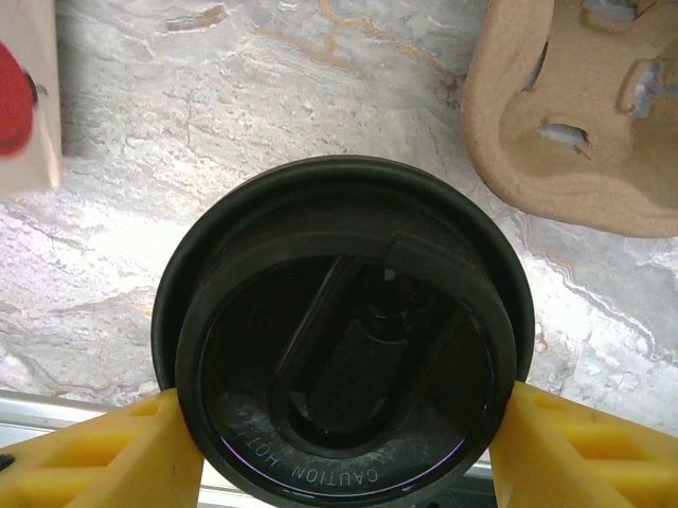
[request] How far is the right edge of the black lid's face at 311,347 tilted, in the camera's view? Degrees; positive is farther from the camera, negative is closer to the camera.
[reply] -3
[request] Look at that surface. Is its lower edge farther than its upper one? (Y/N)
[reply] Y
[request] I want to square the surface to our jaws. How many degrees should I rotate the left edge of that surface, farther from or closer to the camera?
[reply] Turn it 1° farther from the camera.
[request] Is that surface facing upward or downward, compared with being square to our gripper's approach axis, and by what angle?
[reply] 7° up.
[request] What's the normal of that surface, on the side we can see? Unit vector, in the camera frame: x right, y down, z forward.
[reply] (0.01, 0.32, -0.95)
